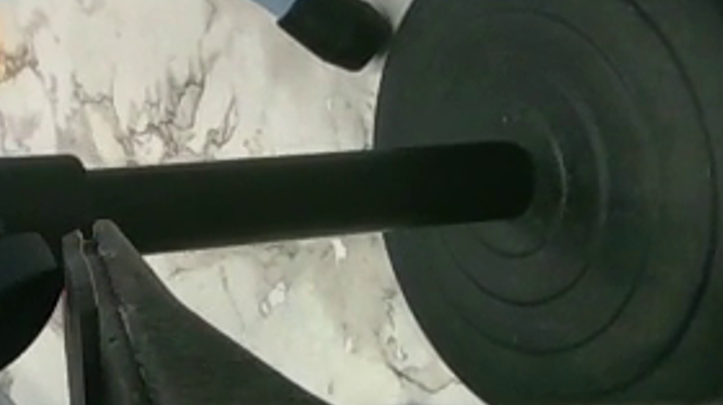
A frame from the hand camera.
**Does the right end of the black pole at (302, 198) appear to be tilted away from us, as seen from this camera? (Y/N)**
Y

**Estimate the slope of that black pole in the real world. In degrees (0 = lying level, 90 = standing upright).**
86 degrees

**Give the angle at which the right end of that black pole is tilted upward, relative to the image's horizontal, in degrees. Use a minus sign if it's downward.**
5

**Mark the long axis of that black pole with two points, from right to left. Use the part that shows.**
(534, 177) and (90, 217)

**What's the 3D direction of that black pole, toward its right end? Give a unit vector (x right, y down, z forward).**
(0.78, -0.09, 0.62)

